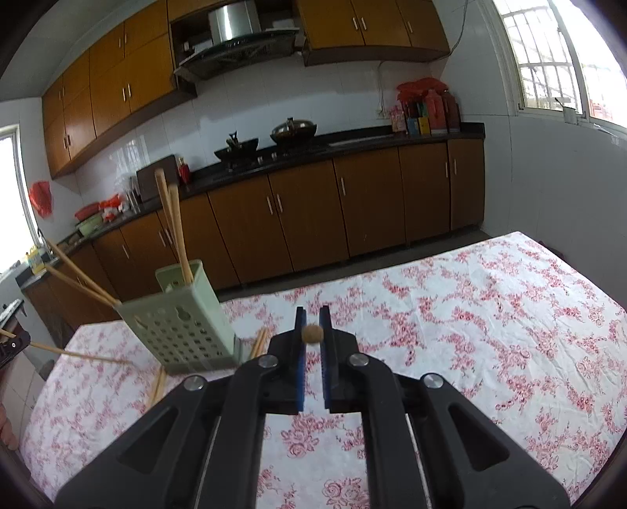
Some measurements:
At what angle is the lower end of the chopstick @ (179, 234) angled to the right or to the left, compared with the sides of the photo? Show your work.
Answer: Ends: lower (189, 284); upper (172, 183)
Result: right by 9°
